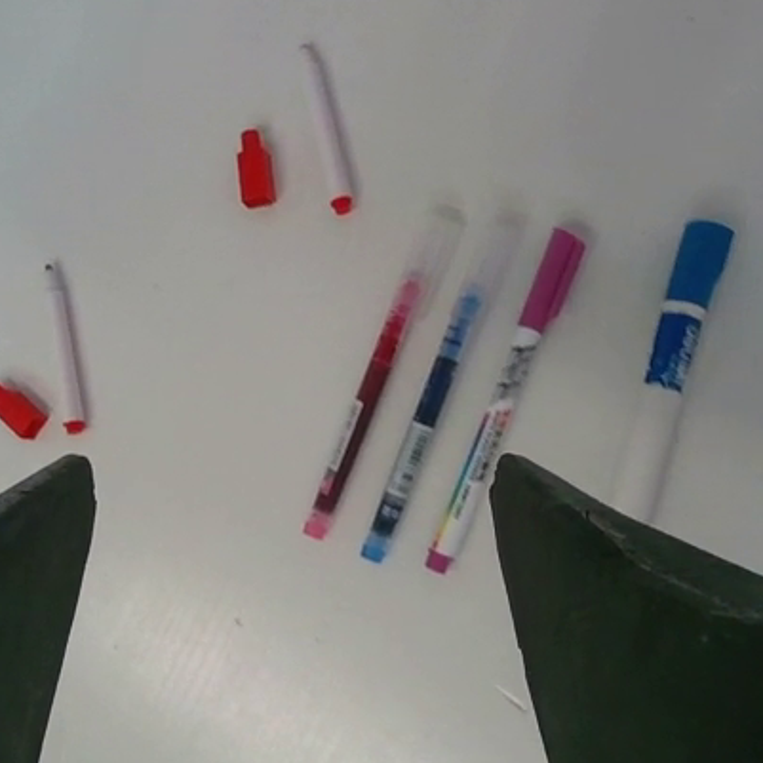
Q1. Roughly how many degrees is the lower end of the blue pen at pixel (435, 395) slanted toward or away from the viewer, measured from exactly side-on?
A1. 6° toward the viewer

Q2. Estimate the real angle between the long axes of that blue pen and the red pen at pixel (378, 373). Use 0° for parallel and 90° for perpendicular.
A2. 1°

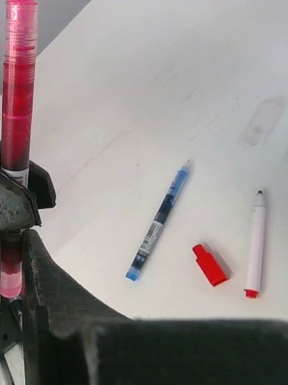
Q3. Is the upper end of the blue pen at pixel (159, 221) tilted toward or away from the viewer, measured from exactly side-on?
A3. Away from the viewer

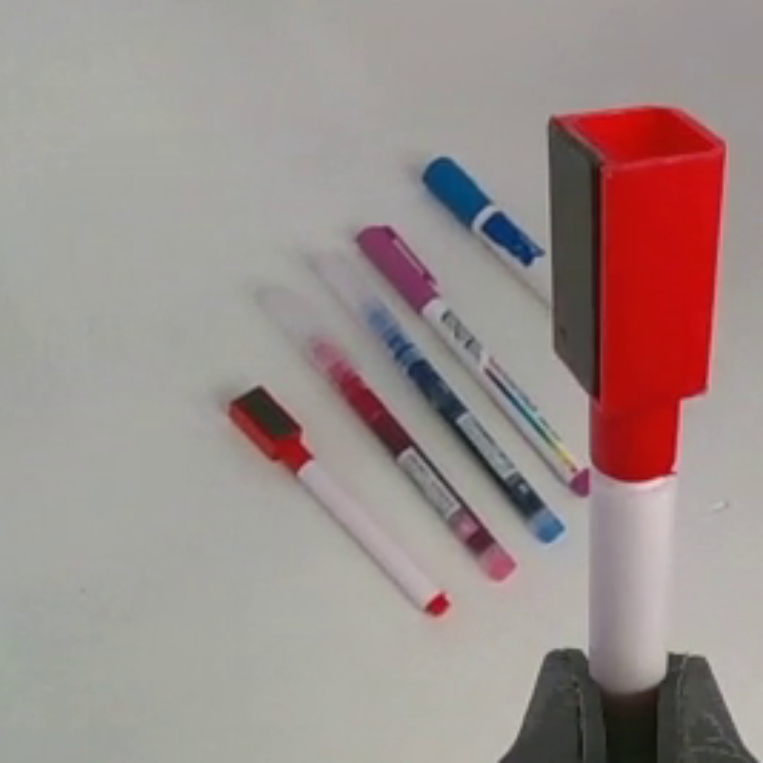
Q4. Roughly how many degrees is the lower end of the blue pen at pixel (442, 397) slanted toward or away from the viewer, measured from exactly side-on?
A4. 24° toward the viewer

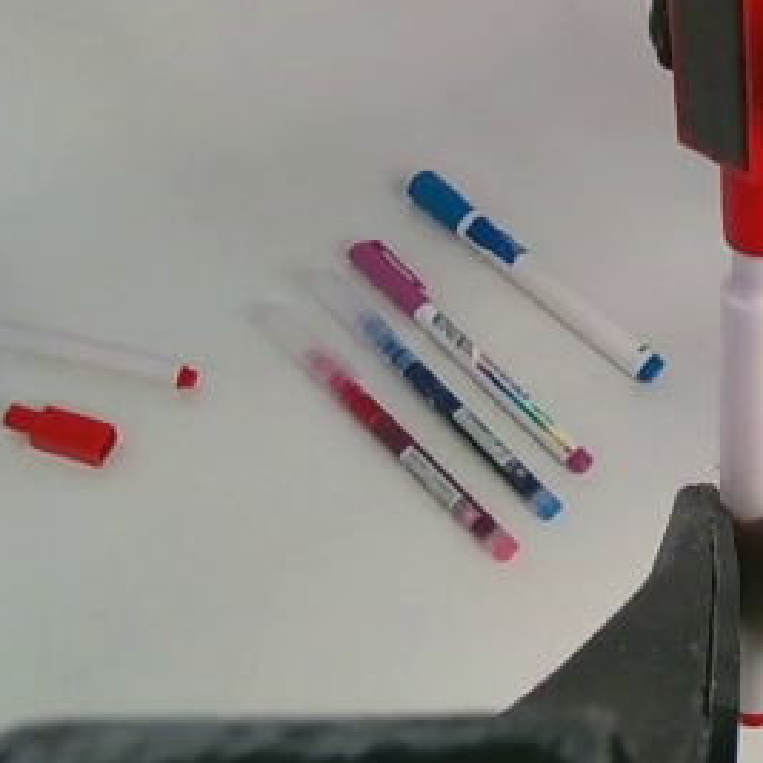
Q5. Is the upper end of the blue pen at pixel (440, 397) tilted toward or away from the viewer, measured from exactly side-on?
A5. Away from the viewer

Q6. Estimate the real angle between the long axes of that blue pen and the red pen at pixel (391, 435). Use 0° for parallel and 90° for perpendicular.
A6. 1°

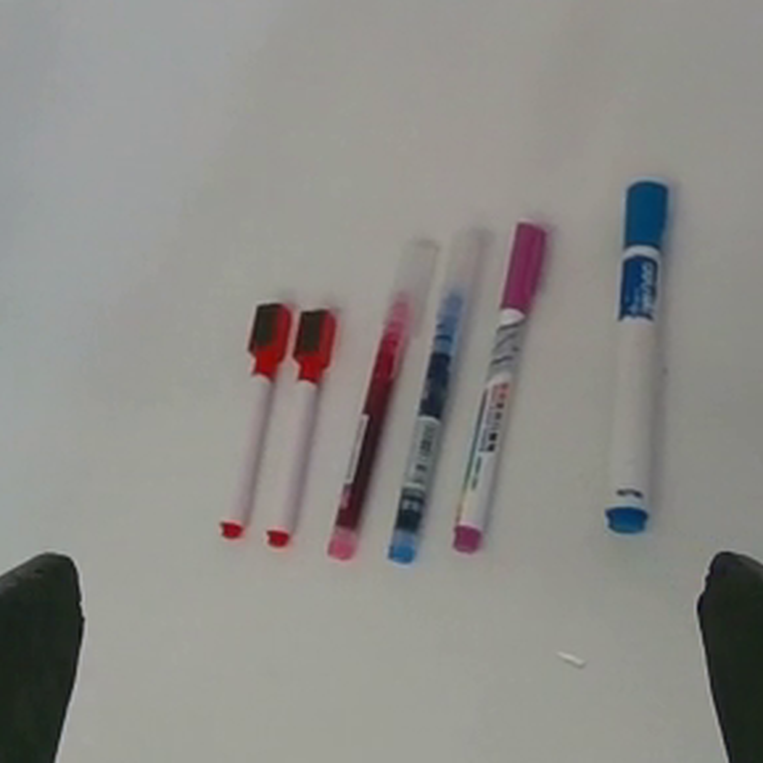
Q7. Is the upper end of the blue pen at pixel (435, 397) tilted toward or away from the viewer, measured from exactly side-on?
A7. Away from the viewer

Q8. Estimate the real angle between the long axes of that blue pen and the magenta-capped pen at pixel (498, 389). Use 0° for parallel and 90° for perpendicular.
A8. 3°

